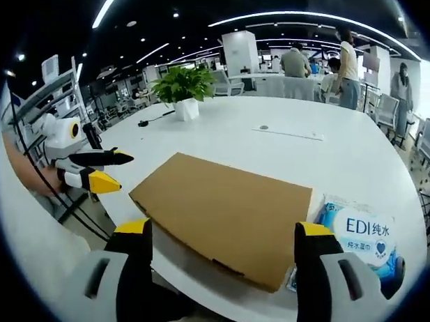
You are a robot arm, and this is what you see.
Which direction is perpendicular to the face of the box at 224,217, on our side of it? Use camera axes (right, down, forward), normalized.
x=-0.18, y=-0.72, z=-0.67
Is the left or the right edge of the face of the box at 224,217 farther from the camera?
The left edge
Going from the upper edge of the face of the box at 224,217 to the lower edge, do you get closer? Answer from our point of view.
Yep
